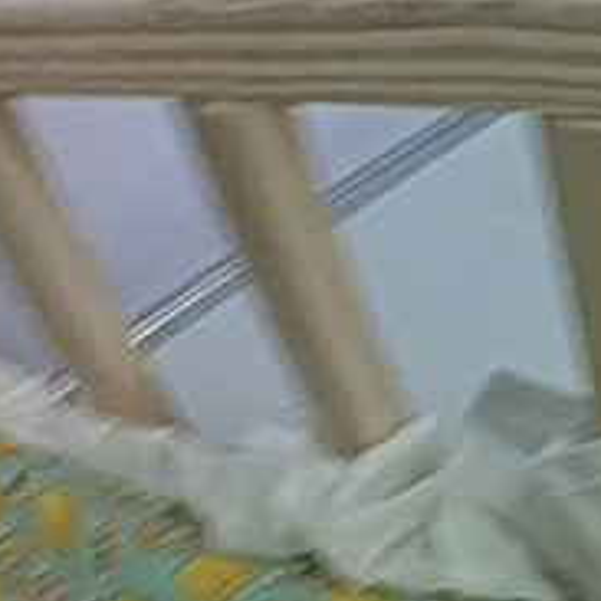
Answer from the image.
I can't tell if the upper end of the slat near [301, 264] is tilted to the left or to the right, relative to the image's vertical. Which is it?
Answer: Left.
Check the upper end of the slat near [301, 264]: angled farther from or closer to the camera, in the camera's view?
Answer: Closer.
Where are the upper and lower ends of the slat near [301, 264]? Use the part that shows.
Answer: [230, 85] and [379, 440]
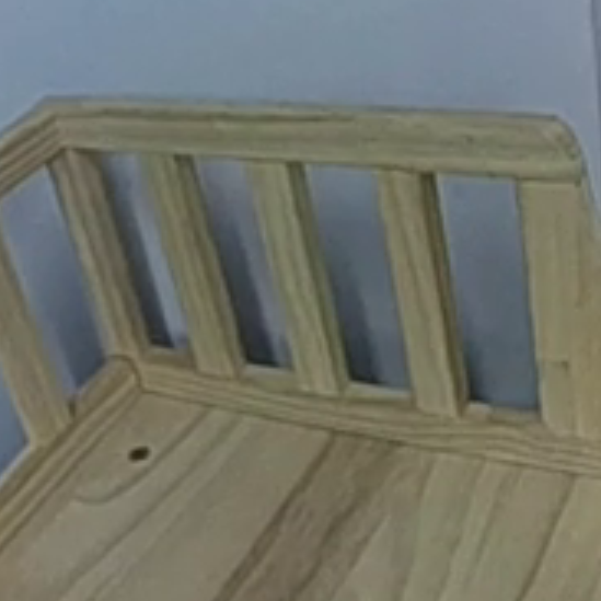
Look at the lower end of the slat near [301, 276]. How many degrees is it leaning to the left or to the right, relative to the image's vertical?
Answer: Right by 13 deg.
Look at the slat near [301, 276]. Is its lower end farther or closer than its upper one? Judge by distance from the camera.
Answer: Farther.
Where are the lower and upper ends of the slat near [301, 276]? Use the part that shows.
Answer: [328, 396] and [273, 157]
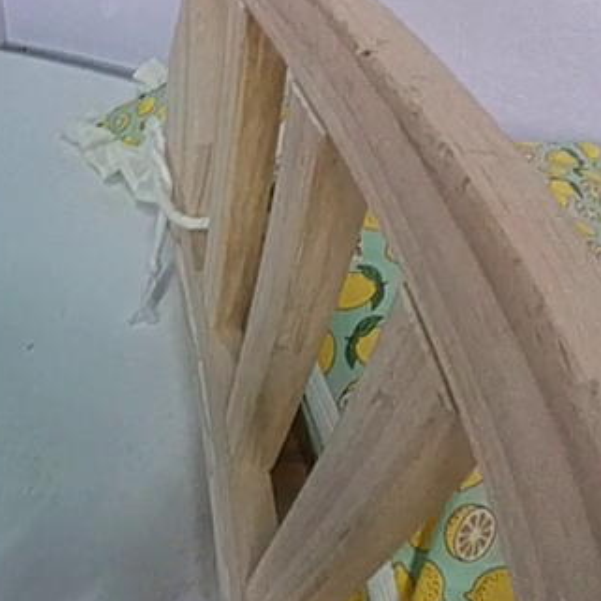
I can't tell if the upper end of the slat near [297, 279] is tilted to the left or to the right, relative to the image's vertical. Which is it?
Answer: Right.
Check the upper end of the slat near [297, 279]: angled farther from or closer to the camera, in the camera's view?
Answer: Closer.
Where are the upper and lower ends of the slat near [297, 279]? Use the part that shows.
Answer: [333, 93] and [246, 460]
